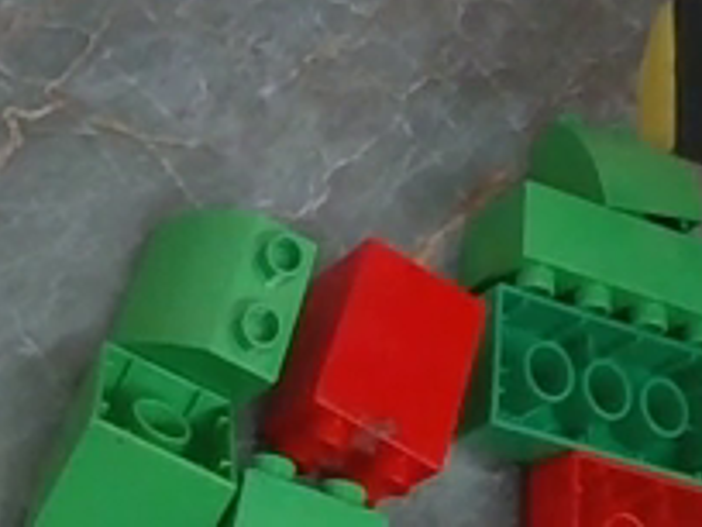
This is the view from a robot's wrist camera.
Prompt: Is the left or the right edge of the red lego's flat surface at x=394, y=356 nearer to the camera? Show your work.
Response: Normal (right, down, forward): [0.41, -0.31, -0.86]
Result: Left.

